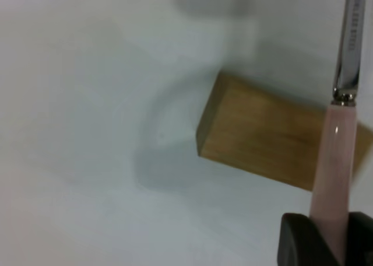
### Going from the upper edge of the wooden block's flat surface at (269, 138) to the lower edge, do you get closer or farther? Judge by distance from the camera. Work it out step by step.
Normal (right, down, forward): x=0.02, y=0.27, z=-0.96
Result: farther

